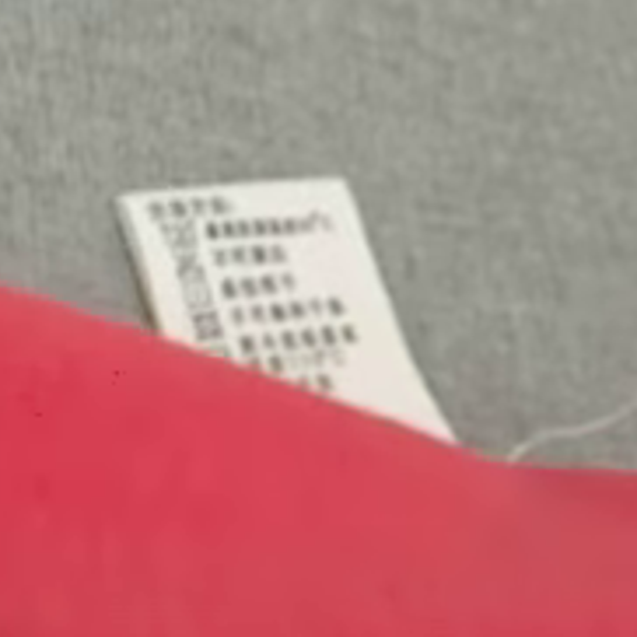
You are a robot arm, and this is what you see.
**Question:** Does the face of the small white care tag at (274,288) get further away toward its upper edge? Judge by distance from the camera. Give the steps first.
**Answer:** Normal (right, down, forward): (0.61, -0.38, -0.70)
Result: yep

